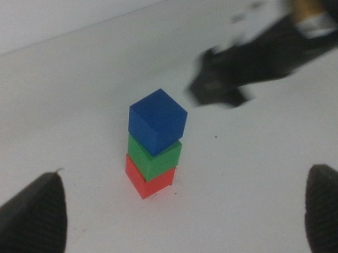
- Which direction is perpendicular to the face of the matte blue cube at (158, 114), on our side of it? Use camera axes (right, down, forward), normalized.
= [0.07, -0.58, -0.81]
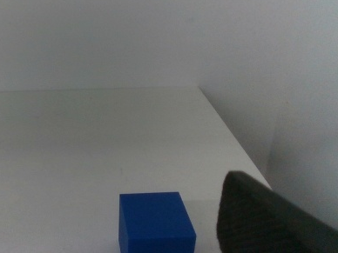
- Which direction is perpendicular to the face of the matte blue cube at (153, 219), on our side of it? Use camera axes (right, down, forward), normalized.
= [0.08, -0.87, -0.48]
